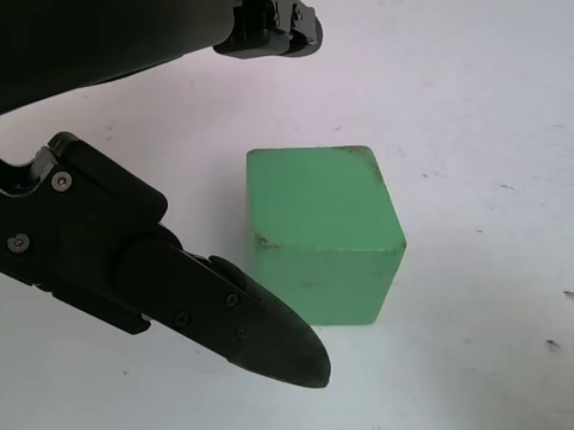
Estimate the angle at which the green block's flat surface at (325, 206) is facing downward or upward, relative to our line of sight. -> 40° up
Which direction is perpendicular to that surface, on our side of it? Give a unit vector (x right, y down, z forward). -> (0.05, -0.63, -0.78)
